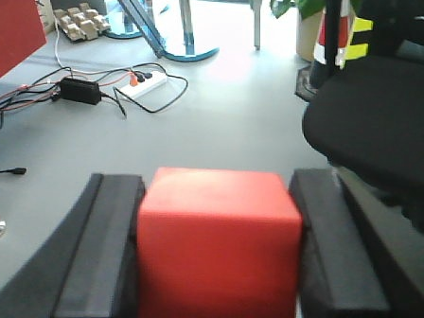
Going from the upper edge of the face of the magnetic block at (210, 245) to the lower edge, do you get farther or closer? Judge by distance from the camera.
farther
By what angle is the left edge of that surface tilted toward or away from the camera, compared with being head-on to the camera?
away by 2 degrees
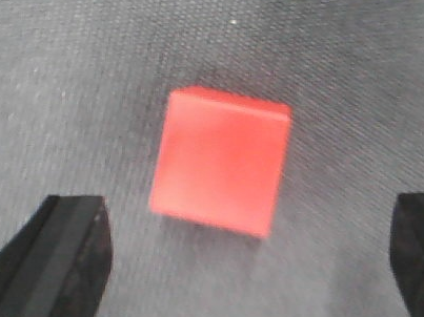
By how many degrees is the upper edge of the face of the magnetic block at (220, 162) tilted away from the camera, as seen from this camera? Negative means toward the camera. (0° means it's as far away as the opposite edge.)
-11
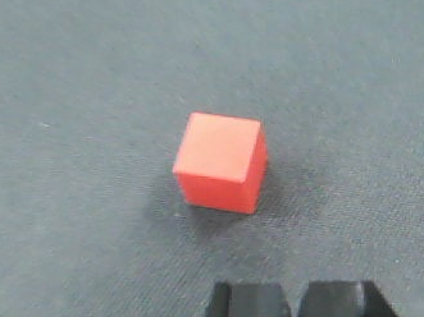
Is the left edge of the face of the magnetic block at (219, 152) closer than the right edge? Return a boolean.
false
